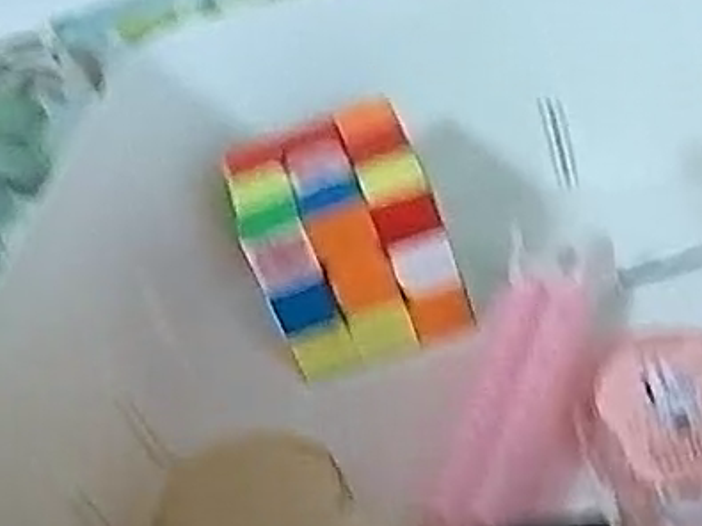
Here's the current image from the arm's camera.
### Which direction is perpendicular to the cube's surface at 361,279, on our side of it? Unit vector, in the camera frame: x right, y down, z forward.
x=0.16, y=0.53, z=-0.83

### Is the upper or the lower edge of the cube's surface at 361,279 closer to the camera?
upper

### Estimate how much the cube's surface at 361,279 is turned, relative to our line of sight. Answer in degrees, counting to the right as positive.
12

